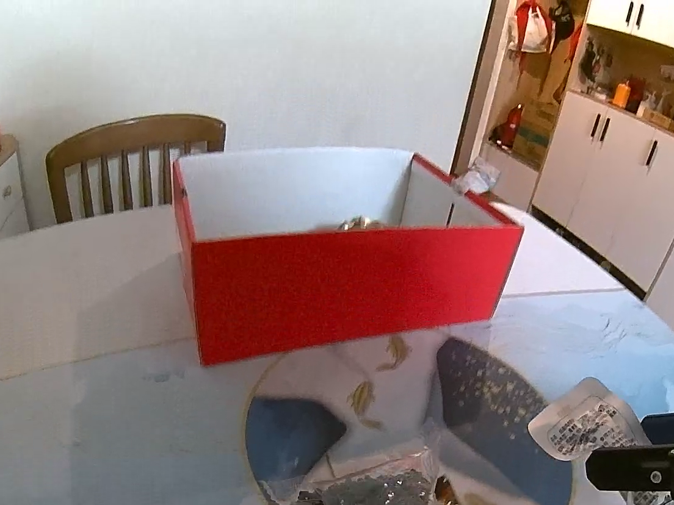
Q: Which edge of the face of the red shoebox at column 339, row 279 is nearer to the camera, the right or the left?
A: The left edge
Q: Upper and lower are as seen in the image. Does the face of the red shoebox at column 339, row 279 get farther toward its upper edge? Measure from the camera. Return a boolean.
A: False
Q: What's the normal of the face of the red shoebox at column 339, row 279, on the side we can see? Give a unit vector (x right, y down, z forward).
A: [0.34, 0.51, -0.79]
